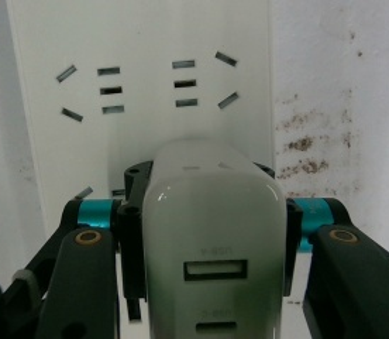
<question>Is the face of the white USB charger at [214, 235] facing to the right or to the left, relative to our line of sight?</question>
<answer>to the right</answer>
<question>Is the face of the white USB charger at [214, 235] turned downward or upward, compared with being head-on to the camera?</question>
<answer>downward</answer>
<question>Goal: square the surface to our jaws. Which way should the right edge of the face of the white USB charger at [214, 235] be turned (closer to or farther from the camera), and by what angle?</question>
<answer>turn it 1 degree closer to the camera</answer>
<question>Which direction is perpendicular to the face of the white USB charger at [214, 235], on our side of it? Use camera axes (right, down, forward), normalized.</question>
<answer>(0.12, 0.24, -0.96)</answer>
